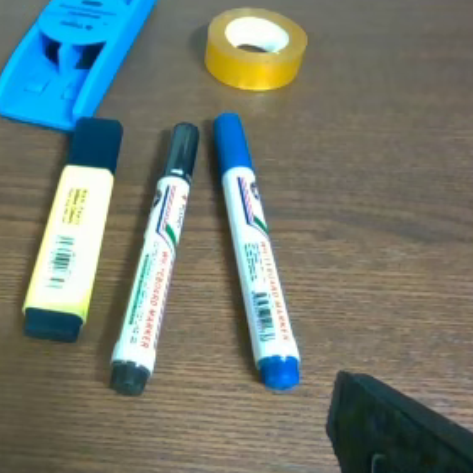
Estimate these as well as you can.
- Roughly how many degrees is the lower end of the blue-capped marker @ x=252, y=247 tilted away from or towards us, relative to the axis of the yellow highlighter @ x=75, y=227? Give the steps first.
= Ends: lower x=281, y=390; upper x=224, y=113
Axis, upper to lower (right, down, forward): (0.14, 0.82, -0.56)
Other ends: lower x=48, y=340; upper x=102, y=117
Other axis, upper to lower: (-0.02, 0.81, -0.59)
Result: 2° away from us
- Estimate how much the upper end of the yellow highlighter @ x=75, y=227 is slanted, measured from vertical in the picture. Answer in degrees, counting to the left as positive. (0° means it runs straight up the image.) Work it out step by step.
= Ends: upper x=102, y=117; lower x=48, y=340
Result: -14
